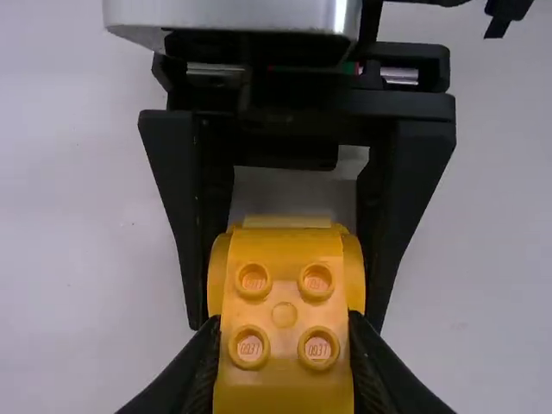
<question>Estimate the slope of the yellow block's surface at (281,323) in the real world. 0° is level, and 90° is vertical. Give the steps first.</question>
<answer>Normal (right, down, forward): x=-0.03, y=-0.47, z=-0.88
Up: x=-0.03, y=-0.51, z=-0.86
Result: 2°</answer>
